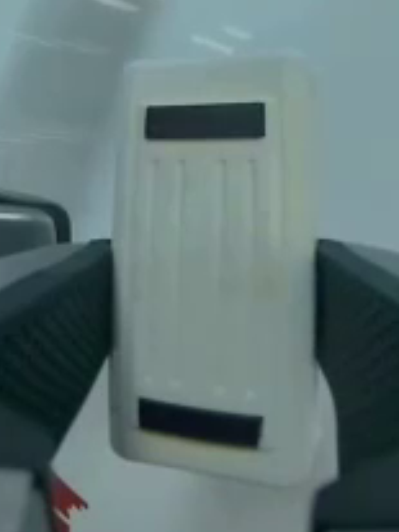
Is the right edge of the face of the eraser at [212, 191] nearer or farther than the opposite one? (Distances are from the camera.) Nearer.
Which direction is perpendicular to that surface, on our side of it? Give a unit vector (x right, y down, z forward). (-0.26, 0.19, -0.95)
